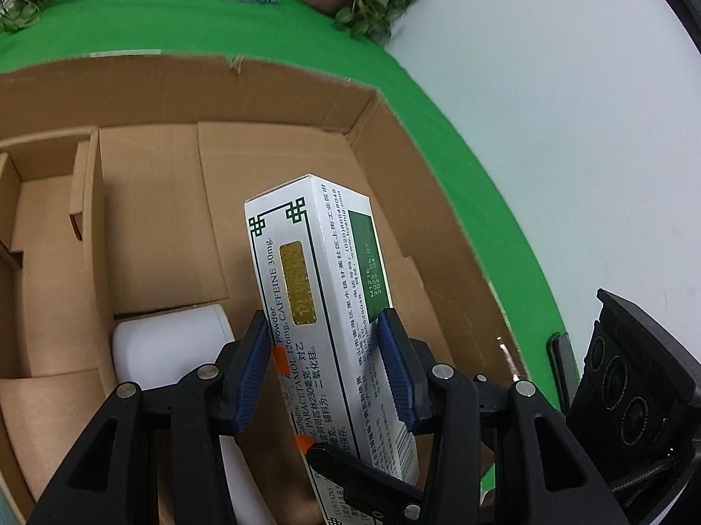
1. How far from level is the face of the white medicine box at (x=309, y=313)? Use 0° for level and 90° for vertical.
59°.
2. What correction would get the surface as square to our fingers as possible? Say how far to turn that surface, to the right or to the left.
Turn it 27° right.
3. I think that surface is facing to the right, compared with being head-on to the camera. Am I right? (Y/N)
N
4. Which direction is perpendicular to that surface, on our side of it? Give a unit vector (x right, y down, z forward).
x=-0.34, y=0.01, z=-0.94
